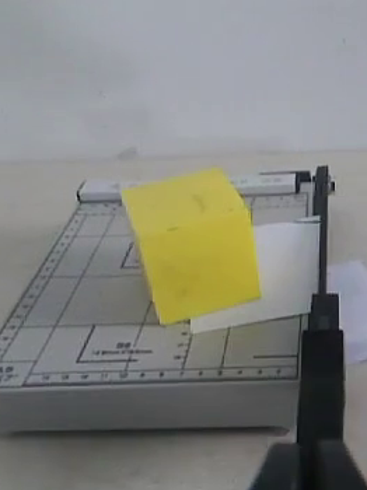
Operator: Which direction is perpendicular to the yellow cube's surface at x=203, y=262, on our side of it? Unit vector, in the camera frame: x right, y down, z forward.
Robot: (0.23, 0.44, -0.87)
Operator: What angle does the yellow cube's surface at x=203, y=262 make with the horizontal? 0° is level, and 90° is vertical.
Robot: 89°
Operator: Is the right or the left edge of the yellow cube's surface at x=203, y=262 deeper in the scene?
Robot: right
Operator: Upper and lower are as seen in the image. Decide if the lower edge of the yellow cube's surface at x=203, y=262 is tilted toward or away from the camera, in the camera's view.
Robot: away
